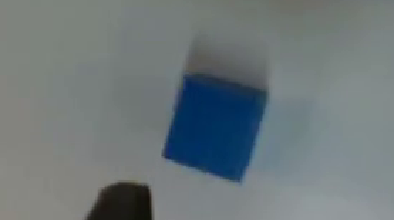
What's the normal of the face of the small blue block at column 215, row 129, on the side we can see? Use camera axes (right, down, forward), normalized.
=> (-0.17, 0.13, -0.98)
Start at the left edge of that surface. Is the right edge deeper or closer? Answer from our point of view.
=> Closer.
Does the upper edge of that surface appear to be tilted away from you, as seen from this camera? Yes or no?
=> No.
